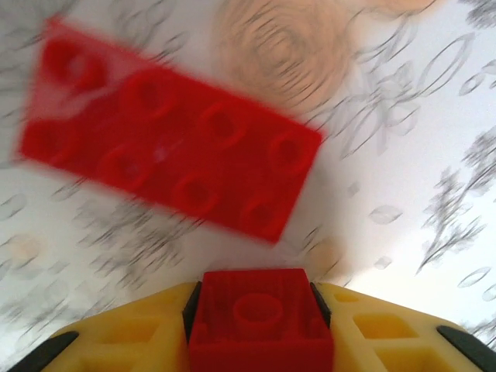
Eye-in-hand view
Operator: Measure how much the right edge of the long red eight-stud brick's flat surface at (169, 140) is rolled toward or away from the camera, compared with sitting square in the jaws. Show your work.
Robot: Normal (right, down, forward): x=0.06, y=0.26, z=-0.96
Line between the fingertips: x=1.00, y=-0.02, z=-0.02
Result: Away by 4 degrees
